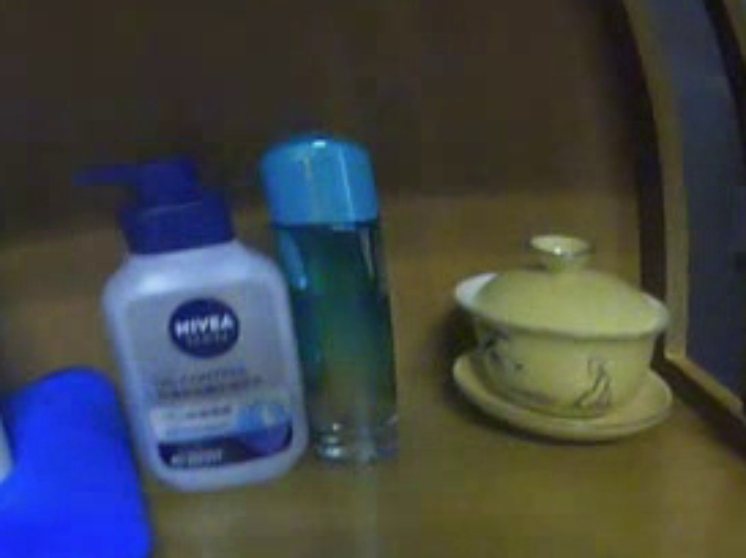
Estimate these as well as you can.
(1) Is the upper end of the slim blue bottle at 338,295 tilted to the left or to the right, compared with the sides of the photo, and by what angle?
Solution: Left by 9 deg
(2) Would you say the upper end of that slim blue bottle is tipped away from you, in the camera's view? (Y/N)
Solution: N
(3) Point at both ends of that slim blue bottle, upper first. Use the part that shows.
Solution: 306,133 and 357,461
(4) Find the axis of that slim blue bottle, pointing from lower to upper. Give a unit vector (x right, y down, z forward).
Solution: x=-0.07, y=-0.95, z=-0.29
